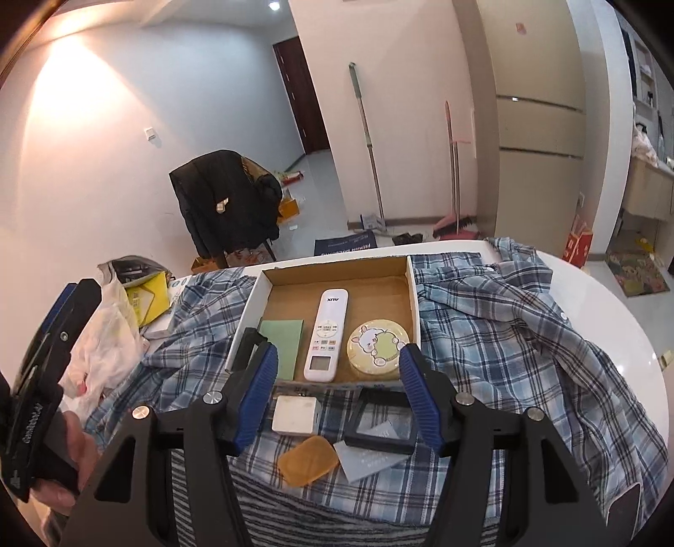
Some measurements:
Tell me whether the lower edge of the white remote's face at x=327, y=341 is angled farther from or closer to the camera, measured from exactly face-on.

closer

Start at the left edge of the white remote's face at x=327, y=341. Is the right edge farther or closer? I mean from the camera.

closer

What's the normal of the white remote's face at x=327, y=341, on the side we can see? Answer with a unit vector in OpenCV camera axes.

[-0.25, -0.70, -0.67]

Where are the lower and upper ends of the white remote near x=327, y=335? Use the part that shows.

x=316, y=382 and x=338, y=287

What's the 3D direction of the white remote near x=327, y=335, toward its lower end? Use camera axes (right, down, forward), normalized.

[-0.18, 0.72, -0.68]

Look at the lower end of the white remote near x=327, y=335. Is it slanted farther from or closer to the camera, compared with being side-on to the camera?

closer

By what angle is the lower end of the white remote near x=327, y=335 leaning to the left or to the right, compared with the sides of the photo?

13° left

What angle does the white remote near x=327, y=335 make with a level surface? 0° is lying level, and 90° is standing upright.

2°

